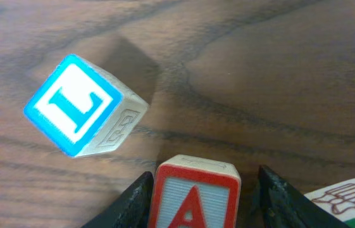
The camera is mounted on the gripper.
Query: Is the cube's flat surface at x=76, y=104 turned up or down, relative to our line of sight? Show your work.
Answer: Normal (right, down, forward): x=-0.18, y=-0.10, z=-0.98
Result: up
